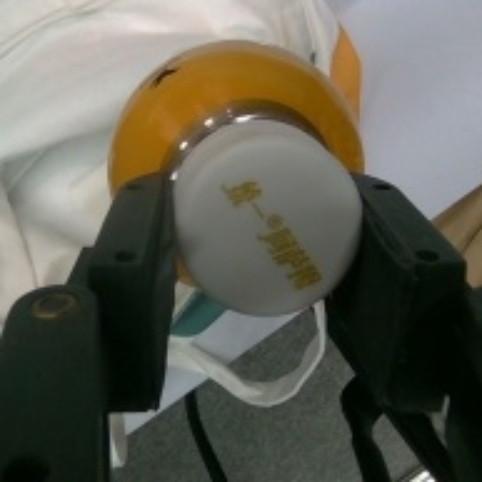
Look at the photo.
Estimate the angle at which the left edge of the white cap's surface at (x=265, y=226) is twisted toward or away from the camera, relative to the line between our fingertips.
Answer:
1° away
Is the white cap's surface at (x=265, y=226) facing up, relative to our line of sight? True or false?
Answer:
false
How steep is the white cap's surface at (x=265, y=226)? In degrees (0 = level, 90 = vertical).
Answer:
3°
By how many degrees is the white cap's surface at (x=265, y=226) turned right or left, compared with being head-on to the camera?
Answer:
5° right
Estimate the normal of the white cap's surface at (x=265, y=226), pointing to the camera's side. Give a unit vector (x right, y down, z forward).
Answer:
x=0.05, y=0.31, z=-0.95
